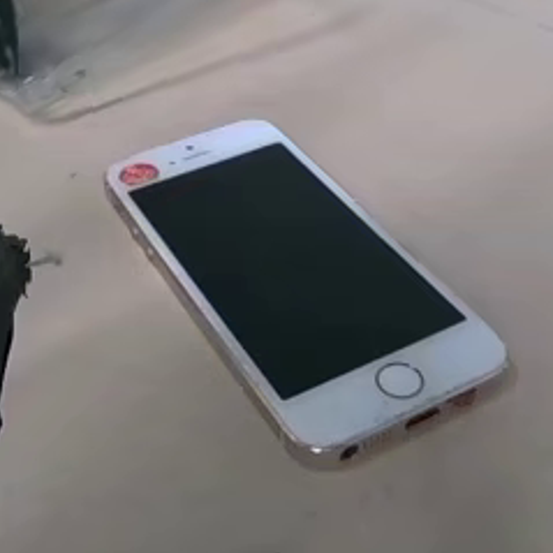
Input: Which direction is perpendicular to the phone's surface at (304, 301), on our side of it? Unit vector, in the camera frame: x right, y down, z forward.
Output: (-0.02, -0.72, -0.69)
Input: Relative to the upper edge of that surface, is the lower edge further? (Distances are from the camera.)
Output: No.
